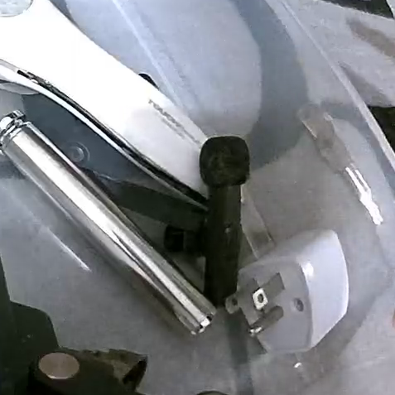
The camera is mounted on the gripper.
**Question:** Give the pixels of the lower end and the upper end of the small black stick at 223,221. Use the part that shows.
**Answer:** 219,306 and 223,136

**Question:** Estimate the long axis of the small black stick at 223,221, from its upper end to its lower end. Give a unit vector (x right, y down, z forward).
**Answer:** (0.01, 1.00, 0.04)

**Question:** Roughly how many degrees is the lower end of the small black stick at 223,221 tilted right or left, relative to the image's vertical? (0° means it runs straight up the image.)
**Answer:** Left by 1 degree.

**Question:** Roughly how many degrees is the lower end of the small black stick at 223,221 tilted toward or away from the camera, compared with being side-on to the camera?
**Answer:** Away from the camera by 5 degrees.

